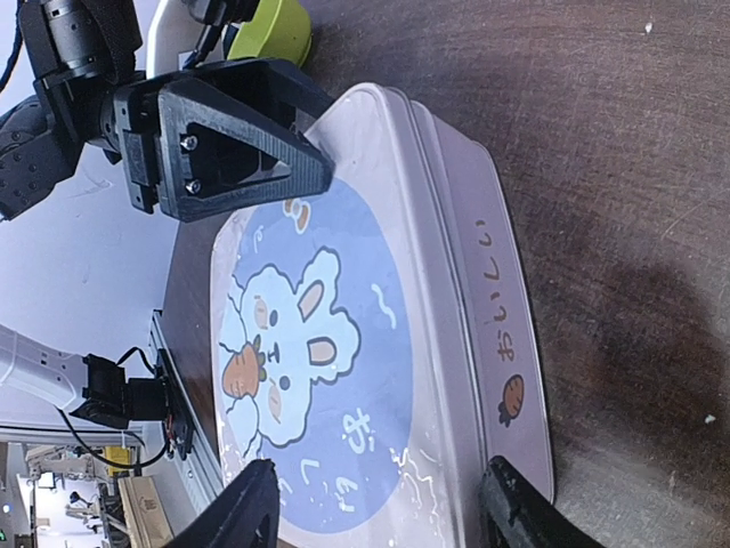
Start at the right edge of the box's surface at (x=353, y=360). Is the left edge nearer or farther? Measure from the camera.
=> farther
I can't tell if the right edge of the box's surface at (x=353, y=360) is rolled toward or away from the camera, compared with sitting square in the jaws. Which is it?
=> toward
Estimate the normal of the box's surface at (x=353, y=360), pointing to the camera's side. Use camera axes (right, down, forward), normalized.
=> (-0.76, -0.09, -0.64)
